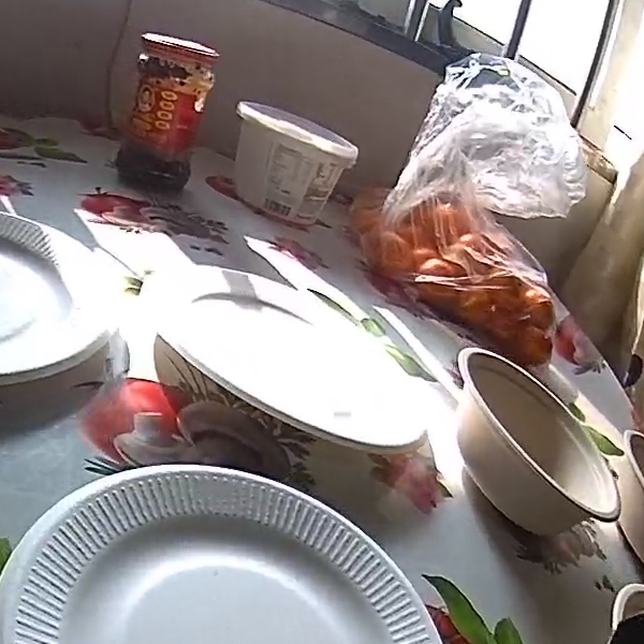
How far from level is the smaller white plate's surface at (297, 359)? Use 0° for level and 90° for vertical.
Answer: 1°
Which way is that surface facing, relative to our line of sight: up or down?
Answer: up
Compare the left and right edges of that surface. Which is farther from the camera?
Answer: the right edge
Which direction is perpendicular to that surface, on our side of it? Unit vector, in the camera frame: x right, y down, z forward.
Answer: (0.42, -0.81, -0.40)
